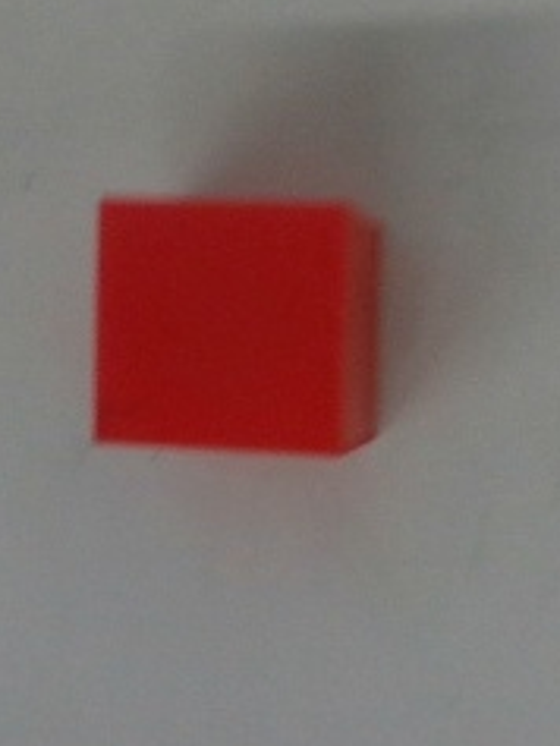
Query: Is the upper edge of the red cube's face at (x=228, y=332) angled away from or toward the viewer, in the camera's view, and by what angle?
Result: 1° toward
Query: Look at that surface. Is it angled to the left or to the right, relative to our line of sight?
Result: Left
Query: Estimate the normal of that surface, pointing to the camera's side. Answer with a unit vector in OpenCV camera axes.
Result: [-0.17, 0.05, -0.98]
